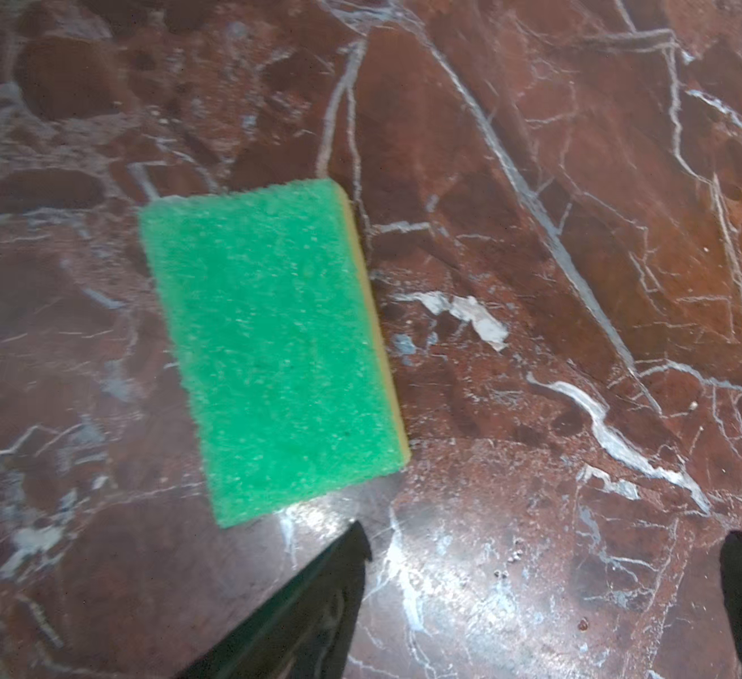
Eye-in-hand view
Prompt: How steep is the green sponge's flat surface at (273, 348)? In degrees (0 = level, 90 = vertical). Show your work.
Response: Normal (right, down, forward): (-0.16, -0.03, -0.99)
Up: (-0.18, -0.03, -0.98)
Result: 1°

